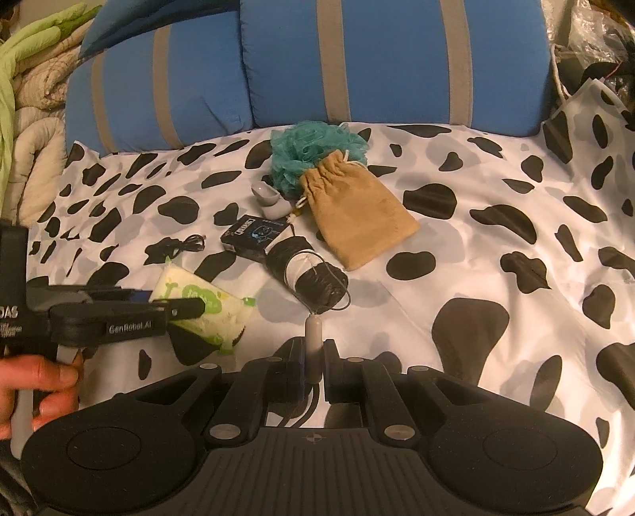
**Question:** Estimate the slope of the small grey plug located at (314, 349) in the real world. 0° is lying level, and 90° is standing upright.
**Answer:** 2 deg

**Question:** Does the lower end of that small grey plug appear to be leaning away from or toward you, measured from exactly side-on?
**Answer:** toward

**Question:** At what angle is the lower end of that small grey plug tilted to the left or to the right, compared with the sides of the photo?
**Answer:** 0 deg

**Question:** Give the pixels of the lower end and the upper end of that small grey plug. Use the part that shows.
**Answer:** (313, 384) and (314, 314)

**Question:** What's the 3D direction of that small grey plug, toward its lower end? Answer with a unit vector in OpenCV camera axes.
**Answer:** x=0.00, y=0.79, z=-0.62

